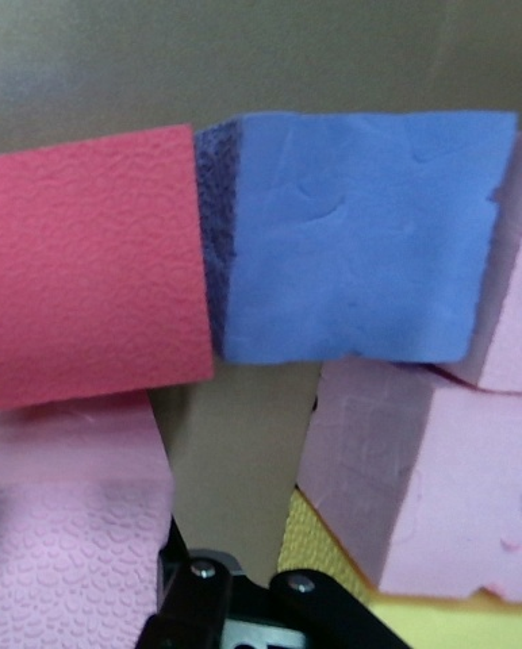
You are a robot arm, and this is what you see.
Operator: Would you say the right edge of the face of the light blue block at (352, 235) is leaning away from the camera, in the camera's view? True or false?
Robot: true
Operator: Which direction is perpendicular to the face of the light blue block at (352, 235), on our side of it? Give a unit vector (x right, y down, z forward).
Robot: [0.29, 0.25, -0.92]
